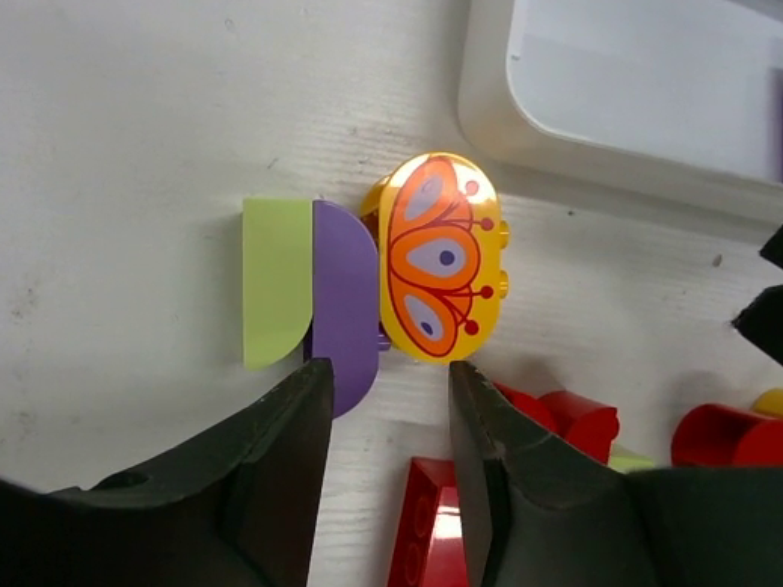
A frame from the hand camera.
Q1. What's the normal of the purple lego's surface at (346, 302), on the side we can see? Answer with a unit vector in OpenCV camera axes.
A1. [0.27, 0.00, -0.96]

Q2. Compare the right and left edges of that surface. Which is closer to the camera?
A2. the left edge

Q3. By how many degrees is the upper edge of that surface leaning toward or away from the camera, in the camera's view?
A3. 1 degree toward the camera

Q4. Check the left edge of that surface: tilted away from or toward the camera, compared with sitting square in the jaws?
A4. toward the camera

